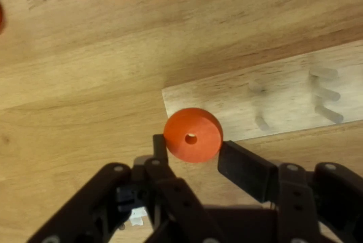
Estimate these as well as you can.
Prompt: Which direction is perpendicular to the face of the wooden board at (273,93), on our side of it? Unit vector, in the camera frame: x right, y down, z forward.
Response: x=-0.10, y=0.26, z=-0.96

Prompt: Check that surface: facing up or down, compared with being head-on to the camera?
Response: Down

